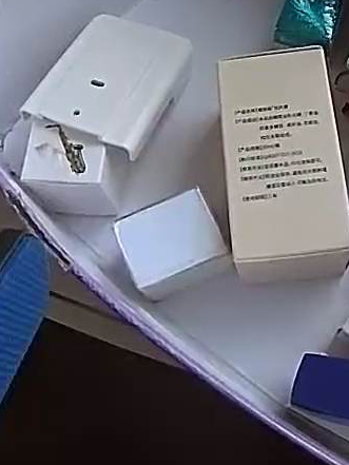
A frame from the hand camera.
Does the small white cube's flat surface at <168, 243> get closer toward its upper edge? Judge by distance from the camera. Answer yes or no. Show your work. Normal (right, down, forward): x=-0.14, y=-0.25, z=-0.96
Result: no
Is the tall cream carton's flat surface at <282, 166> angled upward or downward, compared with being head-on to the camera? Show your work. Normal (right, down, forward): x=-0.17, y=-0.25, z=-0.95
Result: up
